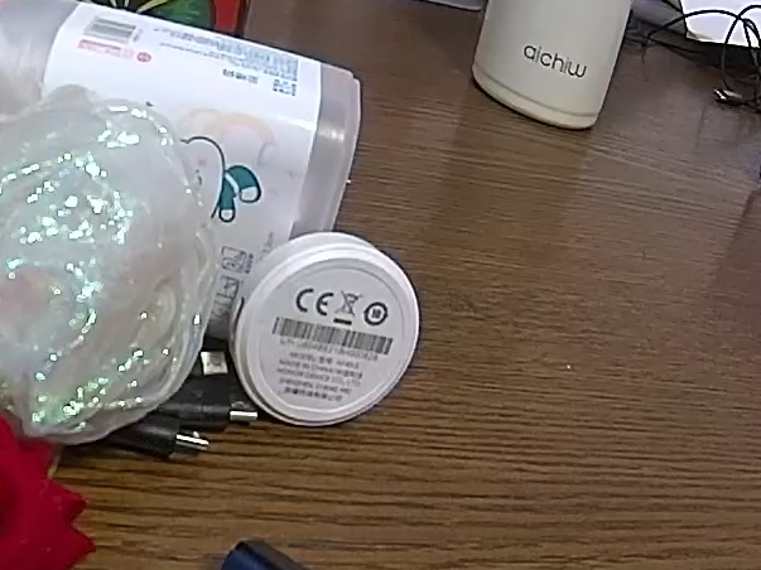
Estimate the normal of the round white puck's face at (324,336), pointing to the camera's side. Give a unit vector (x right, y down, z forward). (0.34, 0.45, -0.82)
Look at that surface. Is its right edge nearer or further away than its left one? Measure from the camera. Further away
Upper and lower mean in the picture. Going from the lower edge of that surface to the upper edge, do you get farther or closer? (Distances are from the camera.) Closer
